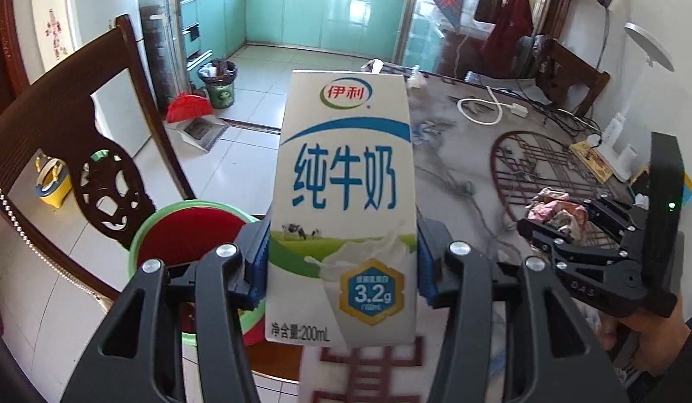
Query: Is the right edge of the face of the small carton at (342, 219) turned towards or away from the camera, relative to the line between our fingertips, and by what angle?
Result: 0°
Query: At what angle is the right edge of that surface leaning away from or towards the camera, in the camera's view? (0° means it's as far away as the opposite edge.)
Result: 0°
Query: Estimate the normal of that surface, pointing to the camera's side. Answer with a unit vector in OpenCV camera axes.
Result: x=0.02, y=-0.16, z=-0.99
